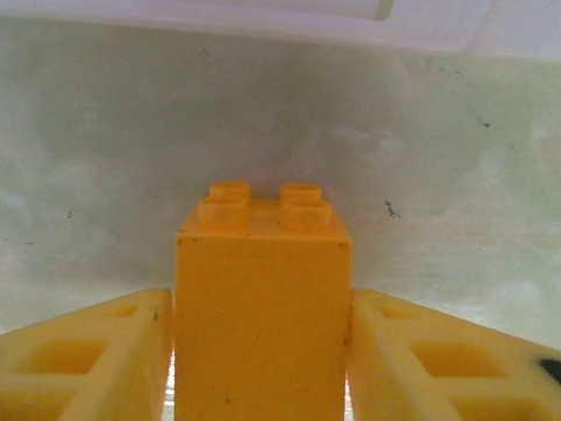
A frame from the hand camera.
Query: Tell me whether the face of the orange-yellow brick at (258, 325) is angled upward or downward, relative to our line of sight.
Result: Down.
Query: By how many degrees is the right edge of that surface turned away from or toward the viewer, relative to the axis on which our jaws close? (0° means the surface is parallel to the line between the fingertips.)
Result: Toward by 2°.
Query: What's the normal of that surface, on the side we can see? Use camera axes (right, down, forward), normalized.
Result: x=0.01, y=0.21, z=-0.98
